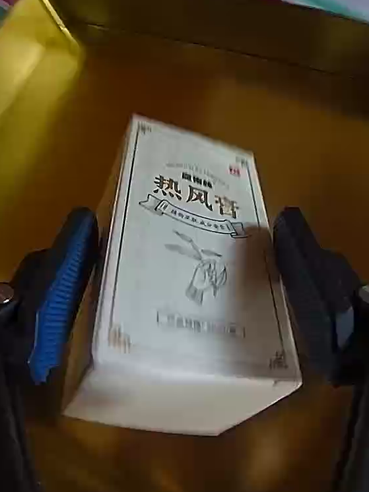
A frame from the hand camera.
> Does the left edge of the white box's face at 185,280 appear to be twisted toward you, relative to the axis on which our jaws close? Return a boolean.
True
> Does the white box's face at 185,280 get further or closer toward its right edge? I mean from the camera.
Further
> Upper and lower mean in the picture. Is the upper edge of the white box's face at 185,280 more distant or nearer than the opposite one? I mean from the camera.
More distant
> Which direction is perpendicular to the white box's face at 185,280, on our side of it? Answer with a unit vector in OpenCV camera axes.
[0.32, -0.64, -0.69]
